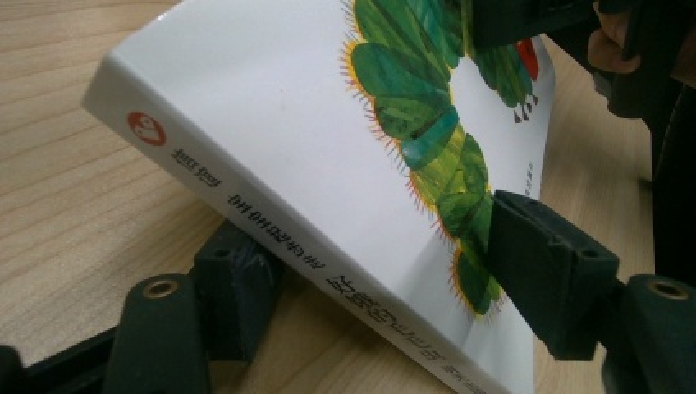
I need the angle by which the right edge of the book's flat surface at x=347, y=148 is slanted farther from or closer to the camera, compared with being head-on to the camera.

41 degrees farther

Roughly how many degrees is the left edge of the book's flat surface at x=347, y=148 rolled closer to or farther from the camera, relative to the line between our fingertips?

38 degrees closer

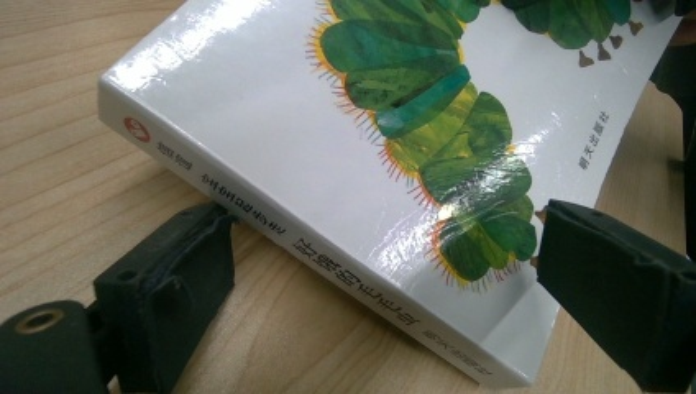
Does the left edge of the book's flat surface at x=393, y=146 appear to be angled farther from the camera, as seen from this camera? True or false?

false

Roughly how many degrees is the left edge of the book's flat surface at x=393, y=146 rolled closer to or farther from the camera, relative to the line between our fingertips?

21 degrees closer

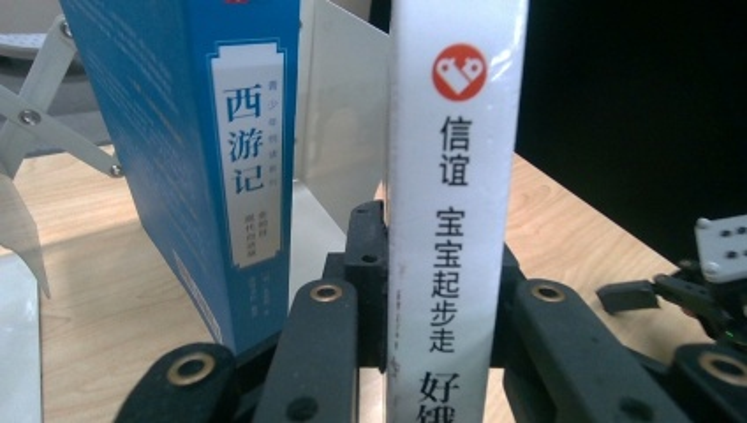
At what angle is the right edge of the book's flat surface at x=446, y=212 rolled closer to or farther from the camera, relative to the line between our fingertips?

1 degree closer

